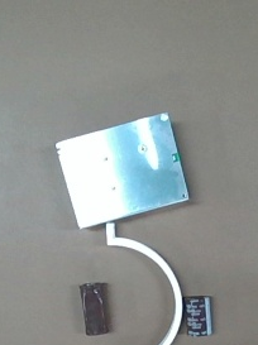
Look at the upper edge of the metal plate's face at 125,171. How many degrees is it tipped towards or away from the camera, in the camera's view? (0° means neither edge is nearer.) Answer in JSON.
{"direction": "away", "degrees": 5}
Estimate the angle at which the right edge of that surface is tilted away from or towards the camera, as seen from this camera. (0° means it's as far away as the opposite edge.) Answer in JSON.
{"direction": "towards", "degrees": 3}
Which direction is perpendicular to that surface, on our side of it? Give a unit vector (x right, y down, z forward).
x=-0.05, y=-0.09, z=-0.99
